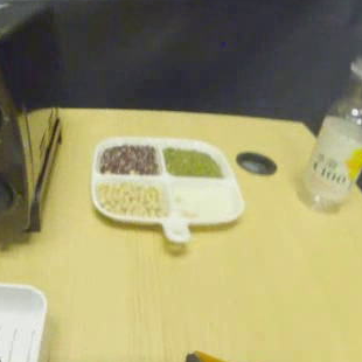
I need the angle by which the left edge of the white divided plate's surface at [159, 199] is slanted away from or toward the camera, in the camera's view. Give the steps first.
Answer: Normal (right, down, forward): [0.12, -0.80, -0.58]
Result: 7 degrees toward
